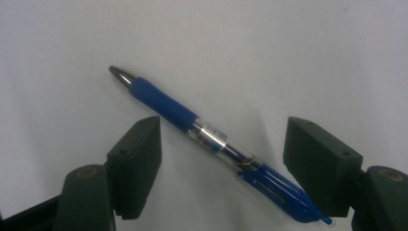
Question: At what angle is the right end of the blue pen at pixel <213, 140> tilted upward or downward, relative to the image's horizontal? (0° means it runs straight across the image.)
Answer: downward by 36 degrees

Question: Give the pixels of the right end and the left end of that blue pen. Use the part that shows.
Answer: <330, 226> and <111, 65>

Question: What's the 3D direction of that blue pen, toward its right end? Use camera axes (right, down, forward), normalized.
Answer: x=0.81, y=0.59, z=0.01

